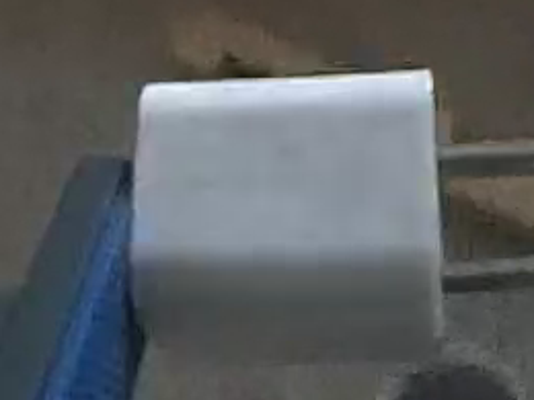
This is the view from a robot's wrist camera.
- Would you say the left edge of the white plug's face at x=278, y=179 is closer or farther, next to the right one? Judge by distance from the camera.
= farther
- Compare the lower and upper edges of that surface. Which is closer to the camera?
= the lower edge
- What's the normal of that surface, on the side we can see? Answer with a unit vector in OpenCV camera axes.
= [-0.14, -0.36, -0.92]
